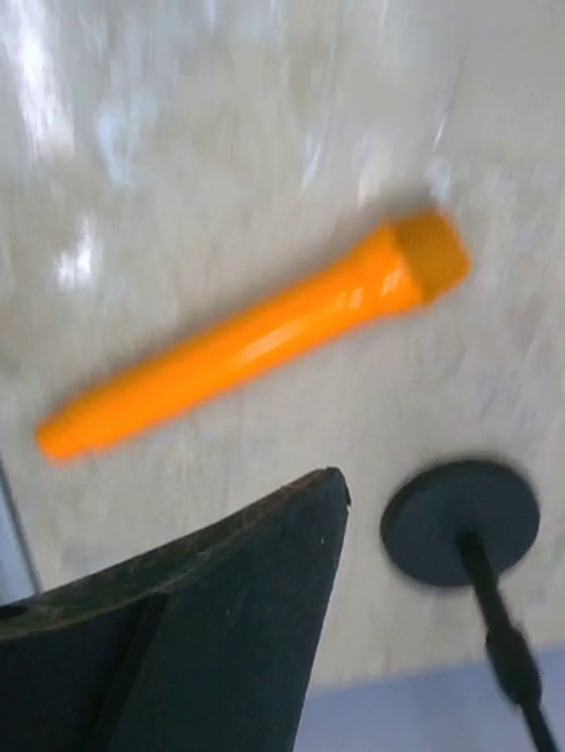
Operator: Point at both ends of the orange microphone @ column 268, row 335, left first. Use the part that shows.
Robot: column 42, row 453 and column 459, row 237
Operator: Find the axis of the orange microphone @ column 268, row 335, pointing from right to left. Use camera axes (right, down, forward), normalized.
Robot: x=-0.81, y=0.44, z=0.38
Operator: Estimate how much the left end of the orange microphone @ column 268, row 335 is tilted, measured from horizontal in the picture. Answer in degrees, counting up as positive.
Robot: -27
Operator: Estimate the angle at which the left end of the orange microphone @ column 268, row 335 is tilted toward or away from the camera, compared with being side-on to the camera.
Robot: away by 24°
